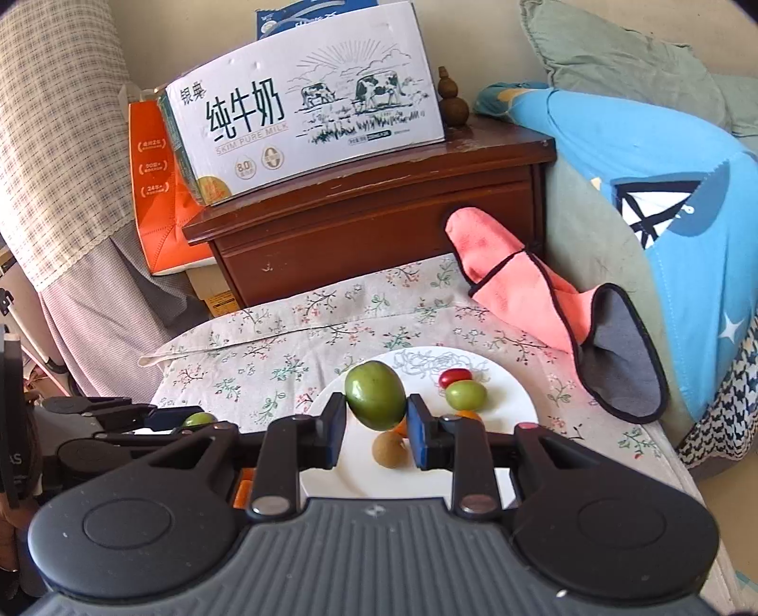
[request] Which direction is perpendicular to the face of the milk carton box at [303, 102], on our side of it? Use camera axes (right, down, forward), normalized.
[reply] [0.02, 0.53, -0.85]
